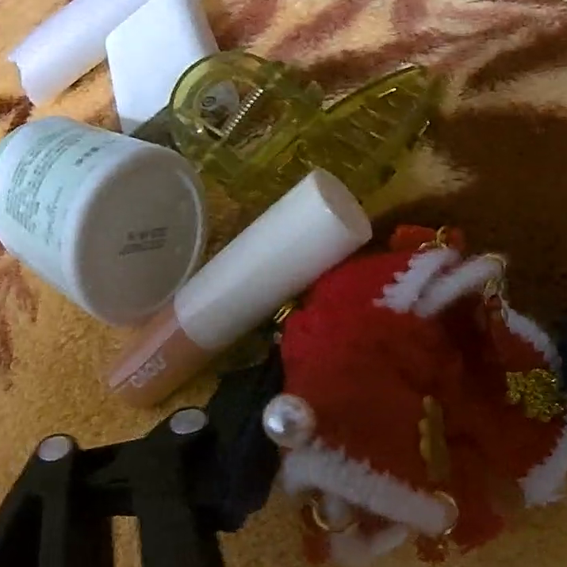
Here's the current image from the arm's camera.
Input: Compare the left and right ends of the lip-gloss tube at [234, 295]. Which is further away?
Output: Left
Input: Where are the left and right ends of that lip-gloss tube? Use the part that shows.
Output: [121, 396] and [352, 195]
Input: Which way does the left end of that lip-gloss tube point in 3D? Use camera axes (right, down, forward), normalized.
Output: (-0.68, 0.55, 0.48)
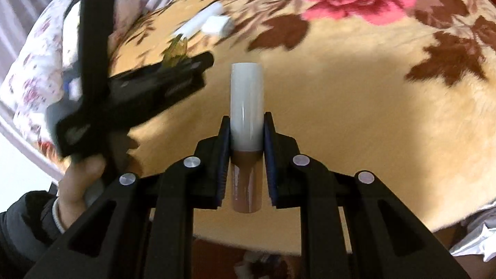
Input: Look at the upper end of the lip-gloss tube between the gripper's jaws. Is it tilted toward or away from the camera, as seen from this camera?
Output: Toward
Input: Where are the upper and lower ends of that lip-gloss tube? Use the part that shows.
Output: [246, 62] and [248, 212]
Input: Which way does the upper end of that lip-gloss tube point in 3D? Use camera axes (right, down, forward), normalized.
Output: (-0.01, -0.92, -0.39)
